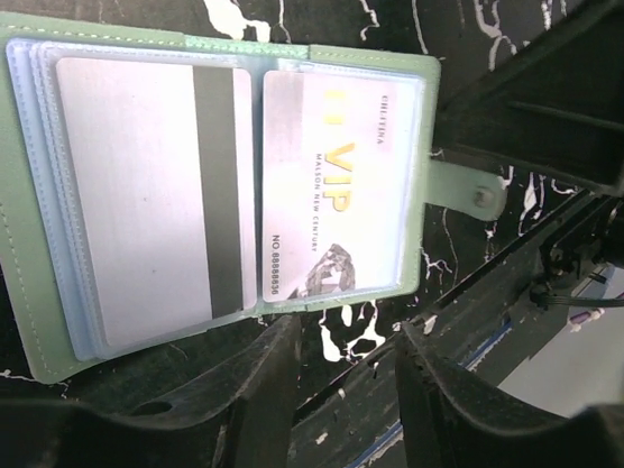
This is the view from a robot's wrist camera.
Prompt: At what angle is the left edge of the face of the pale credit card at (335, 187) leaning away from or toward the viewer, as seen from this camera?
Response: Toward by 31 deg

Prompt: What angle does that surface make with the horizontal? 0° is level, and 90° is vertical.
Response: 6 deg

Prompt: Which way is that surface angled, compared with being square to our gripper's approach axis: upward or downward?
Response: Up

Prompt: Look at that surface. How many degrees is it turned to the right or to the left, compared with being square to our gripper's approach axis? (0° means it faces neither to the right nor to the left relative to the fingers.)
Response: Right by 36 deg

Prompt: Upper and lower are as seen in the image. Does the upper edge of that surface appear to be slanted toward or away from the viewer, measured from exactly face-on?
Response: Toward

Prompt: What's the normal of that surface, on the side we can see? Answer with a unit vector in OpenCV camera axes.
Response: (0.47, 0.29, -0.83)

